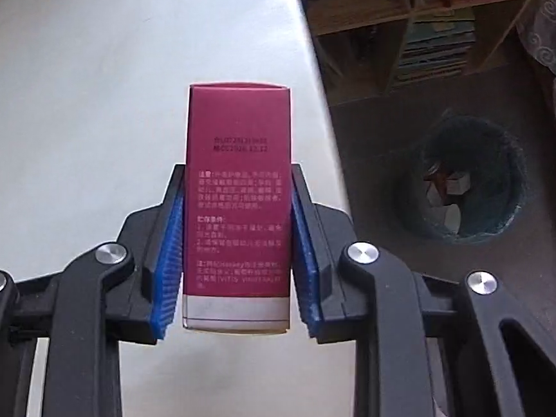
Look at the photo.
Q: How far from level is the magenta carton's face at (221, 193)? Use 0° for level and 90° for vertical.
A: 9 deg
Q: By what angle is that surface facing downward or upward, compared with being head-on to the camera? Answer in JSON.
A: {"direction": "up", "degrees": 2}
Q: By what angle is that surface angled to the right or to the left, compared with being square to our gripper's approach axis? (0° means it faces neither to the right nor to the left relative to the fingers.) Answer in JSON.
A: {"direction": "left", "degrees": 4}
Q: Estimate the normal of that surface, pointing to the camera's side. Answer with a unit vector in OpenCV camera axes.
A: (0.06, 0.00, -1.00)
